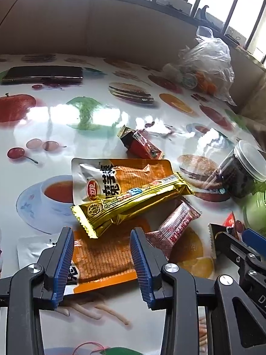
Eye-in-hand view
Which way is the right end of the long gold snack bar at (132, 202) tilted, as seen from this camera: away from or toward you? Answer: away from me
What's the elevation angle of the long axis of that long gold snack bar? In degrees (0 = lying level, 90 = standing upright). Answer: 5 degrees
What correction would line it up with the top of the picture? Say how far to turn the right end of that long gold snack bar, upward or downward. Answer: turn it 23 degrees downward
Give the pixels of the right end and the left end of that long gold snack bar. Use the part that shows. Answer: (187, 178) and (77, 224)
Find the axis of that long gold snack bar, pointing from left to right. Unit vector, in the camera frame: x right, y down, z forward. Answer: [0.83, -0.29, 0.48]
